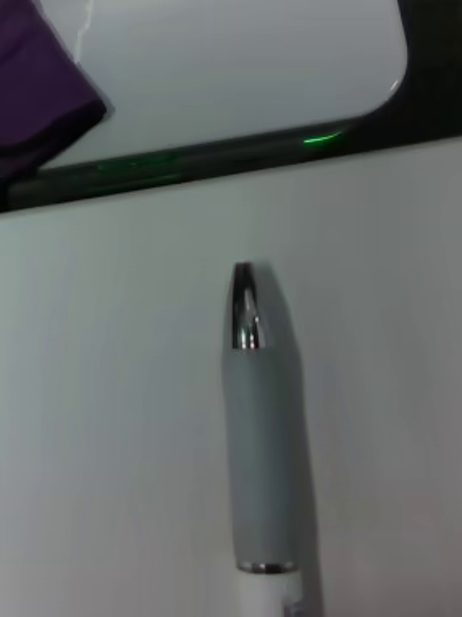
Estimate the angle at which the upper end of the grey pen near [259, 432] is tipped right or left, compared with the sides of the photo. 5 degrees left.
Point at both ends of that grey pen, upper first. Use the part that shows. [244, 263] and [275, 616]
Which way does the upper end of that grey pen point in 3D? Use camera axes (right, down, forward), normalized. x=-0.07, y=-0.99, z=0.12
